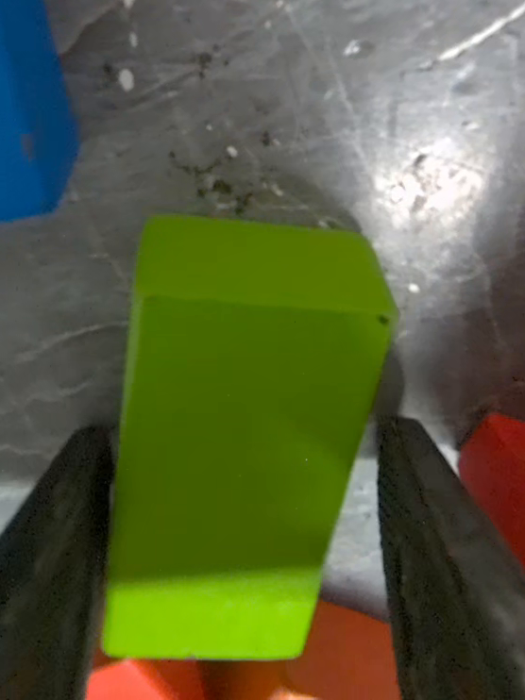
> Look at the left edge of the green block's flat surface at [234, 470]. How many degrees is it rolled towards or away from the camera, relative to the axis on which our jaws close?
4 deg towards the camera
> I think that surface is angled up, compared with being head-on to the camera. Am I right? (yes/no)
no
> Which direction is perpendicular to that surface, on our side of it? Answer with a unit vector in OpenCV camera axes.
(0.10, 0.65, -0.76)
